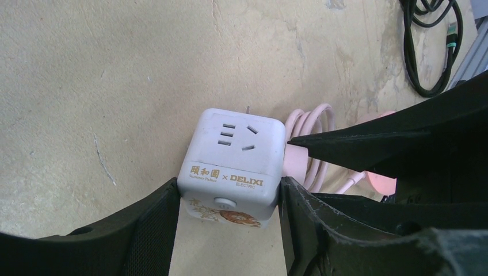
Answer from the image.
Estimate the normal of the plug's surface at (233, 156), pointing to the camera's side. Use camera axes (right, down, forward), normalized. (0.02, -0.60, -0.80)
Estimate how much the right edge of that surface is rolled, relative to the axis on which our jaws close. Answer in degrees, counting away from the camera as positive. 1
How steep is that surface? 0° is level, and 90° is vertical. 47 degrees
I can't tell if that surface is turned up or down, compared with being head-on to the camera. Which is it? up
